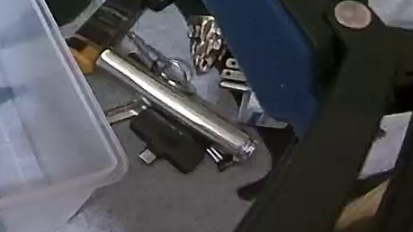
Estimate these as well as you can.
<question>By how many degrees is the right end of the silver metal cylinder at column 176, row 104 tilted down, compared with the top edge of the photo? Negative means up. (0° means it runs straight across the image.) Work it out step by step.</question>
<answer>Ends: right column 254, row 150; left column 99, row 54
Result: 32</answer>
